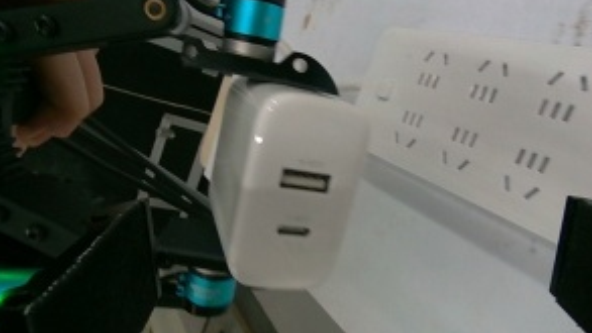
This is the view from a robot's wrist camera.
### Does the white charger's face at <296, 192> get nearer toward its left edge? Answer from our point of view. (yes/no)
yes

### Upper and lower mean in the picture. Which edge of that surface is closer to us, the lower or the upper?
upper

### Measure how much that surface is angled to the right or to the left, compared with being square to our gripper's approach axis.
right by 14°

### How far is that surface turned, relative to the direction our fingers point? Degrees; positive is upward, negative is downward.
-2

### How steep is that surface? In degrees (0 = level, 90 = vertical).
74°

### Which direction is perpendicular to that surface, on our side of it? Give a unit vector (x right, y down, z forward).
x=0.22, y=0.29, z=-0.93

